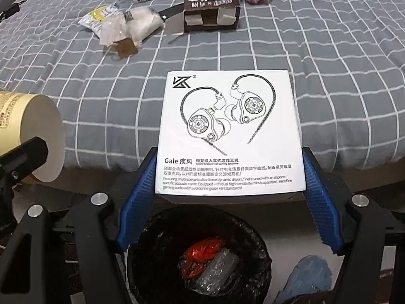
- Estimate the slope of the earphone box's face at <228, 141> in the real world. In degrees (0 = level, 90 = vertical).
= 10 degrees.
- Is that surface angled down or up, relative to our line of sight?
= Up.
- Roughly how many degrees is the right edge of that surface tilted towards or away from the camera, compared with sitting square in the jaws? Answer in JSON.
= {"direction": "away", "degrees": 1}
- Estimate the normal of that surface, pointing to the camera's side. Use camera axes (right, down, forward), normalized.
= [-0.09, -0.32, -0.94]
